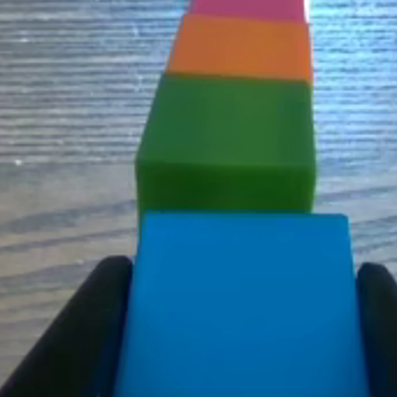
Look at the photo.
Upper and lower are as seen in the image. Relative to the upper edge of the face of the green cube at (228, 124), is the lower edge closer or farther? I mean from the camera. closer
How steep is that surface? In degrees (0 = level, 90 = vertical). 87°
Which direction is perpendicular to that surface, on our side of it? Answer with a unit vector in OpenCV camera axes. x=0.01, y=-0.78, z=-0.62
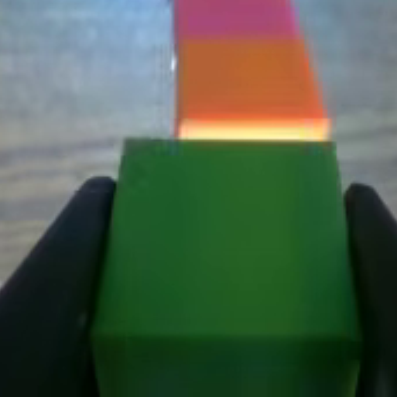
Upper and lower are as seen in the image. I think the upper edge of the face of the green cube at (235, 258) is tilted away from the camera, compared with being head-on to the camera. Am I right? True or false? true
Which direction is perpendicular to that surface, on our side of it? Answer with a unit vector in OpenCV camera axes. x=-0.01, y=-0.51, z=-0.86
